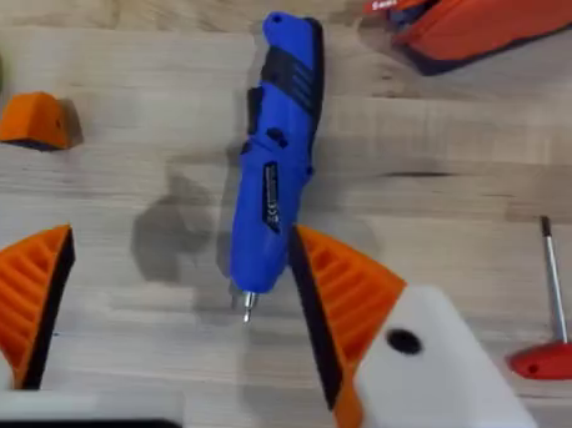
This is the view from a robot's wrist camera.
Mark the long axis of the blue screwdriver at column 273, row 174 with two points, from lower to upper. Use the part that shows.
column 245, row 321 and column 302, row 14

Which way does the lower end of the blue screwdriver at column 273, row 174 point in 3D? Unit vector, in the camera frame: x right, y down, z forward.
x=-0.18, y=0.98, z=-0.01

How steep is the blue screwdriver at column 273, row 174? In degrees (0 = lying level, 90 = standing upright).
3 deg.

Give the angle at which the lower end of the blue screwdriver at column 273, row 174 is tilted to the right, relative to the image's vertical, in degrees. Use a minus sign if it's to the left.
-11

